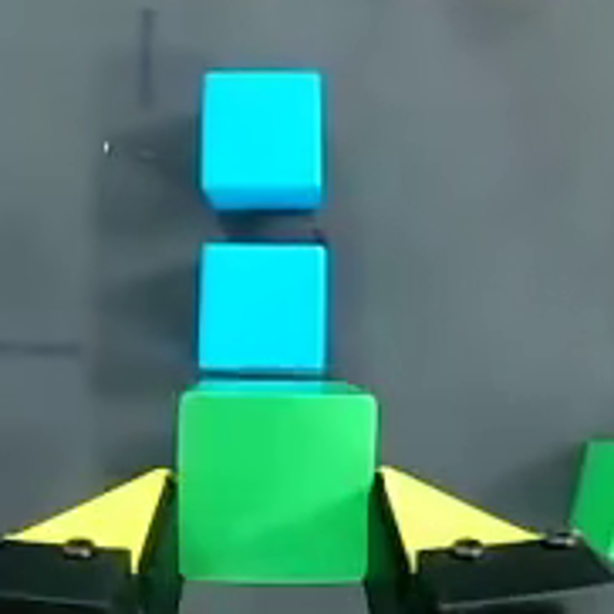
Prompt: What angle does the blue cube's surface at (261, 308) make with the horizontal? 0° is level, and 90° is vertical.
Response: 0 degrees

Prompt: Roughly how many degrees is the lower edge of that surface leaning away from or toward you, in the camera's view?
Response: toward by 2 degrees

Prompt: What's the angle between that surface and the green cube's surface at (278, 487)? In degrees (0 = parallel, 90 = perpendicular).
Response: 9 degrees

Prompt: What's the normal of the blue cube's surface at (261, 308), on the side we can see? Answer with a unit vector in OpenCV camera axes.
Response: [0.02, -0.04, -1.00]

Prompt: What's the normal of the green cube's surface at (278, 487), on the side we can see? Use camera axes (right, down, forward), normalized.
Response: [0.14, -0.14, -0.98]

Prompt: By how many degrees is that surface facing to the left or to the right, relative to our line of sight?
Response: right by 6 degrees

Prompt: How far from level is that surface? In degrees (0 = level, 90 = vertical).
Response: 9 degrees

